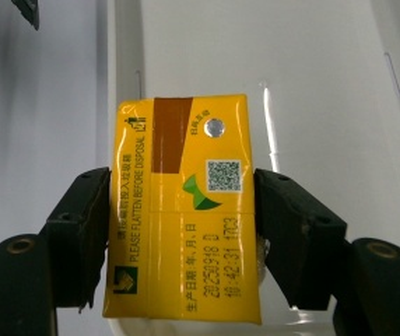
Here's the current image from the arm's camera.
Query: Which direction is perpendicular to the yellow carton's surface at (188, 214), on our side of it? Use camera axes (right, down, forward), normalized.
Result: [0.03, -0.27, -0.96]
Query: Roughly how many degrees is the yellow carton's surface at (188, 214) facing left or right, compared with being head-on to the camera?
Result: 0 deg
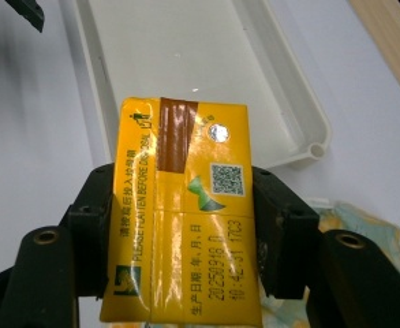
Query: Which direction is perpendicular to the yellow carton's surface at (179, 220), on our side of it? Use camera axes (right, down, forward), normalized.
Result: [0.16, -0.35, -0.92]
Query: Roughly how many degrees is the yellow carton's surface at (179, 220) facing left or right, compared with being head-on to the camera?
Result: right by 6 deg
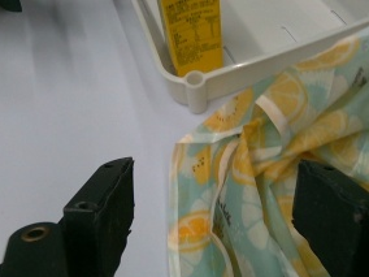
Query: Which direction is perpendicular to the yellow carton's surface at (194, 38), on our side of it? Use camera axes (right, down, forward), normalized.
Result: [0.27, 0.77, -0.57]
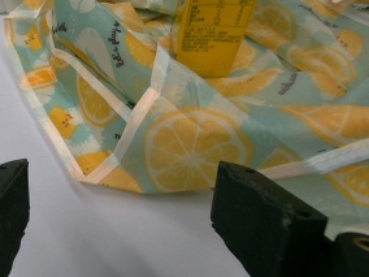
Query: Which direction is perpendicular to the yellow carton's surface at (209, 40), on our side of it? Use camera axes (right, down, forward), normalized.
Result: [0.08, 0.76, -0.65]
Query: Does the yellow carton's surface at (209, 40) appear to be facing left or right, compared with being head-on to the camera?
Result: right
